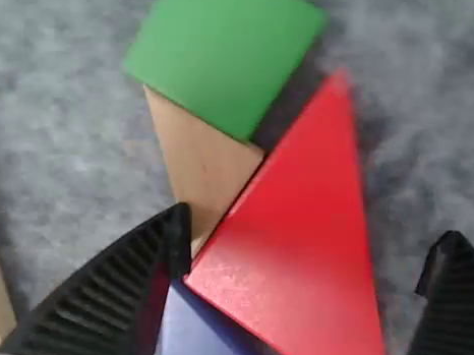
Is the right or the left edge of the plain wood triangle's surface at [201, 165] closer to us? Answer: The right edge
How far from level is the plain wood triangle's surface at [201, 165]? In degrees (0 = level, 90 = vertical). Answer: 11°
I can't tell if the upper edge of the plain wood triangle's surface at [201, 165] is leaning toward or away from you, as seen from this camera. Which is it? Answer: Toward me
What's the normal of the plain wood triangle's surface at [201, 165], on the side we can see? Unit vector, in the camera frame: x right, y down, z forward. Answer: [-0.20, 0.38, -0.90]
